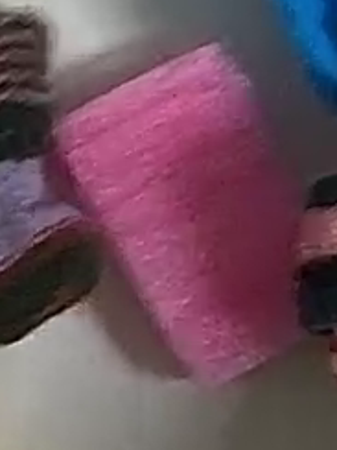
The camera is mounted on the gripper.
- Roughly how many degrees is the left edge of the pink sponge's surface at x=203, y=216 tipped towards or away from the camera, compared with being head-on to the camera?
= 6 deg towards.
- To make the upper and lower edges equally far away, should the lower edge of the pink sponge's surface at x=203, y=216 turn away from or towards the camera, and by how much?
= Turn it 2 deg towards the camera.
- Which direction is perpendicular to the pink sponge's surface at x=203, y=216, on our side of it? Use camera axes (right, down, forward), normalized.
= x=0.08, y=0.04, z=-1.00
